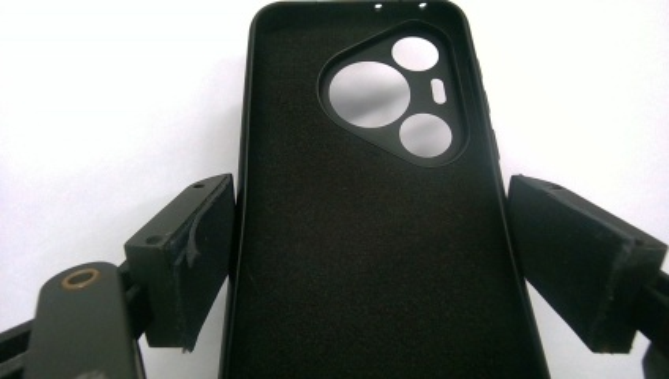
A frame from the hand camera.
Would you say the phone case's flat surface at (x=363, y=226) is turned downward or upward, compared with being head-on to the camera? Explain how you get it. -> Normal (right, down, forward): (-0.01, -0.39, -0.92)
Result: Up
